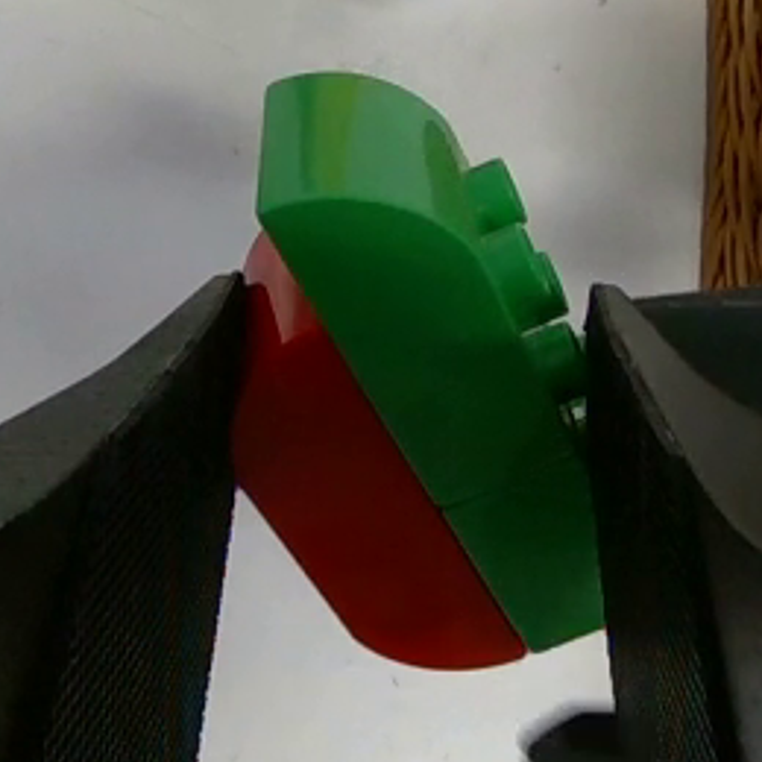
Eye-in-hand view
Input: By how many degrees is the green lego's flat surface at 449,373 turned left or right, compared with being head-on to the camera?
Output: right by 4 deg
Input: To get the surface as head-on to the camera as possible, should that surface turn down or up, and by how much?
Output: turn it up by 37 deg
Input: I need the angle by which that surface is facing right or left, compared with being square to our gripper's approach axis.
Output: right by 5 deg
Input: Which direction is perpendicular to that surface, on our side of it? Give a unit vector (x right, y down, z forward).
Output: (0.00, 0.61, -0.79)
